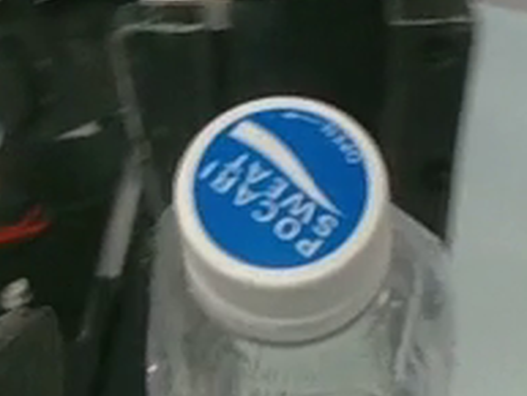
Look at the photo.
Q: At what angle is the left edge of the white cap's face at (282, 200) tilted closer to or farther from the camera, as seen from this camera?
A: 6° farther
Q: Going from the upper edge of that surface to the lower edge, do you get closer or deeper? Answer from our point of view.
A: closer
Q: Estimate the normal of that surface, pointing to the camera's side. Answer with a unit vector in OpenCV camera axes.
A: (-0.10, -0.45, -0.89)
